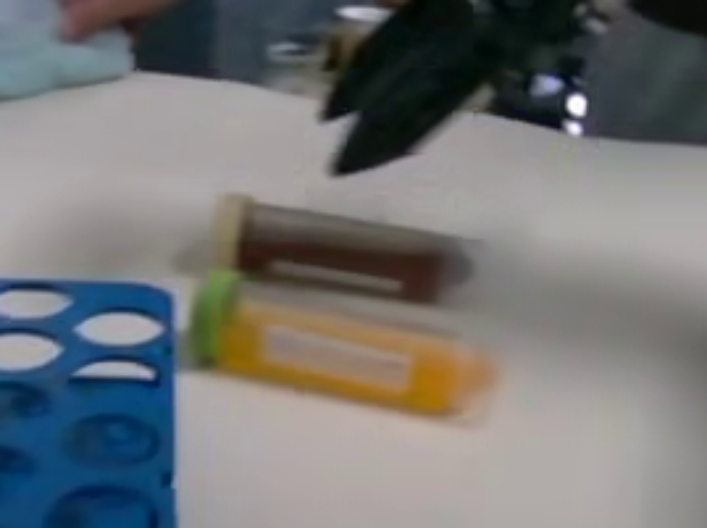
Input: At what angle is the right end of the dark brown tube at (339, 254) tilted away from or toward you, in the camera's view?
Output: Toward me by 6 degrees.
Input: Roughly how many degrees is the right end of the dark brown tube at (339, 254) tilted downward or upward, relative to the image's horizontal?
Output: Downward by 10 degrees.
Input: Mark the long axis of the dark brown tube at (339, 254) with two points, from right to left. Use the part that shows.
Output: (468, 278) and (213, 231)
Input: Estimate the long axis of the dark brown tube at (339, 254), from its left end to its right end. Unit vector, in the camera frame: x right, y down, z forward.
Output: x=0.98, y=0.20, z=-0.10
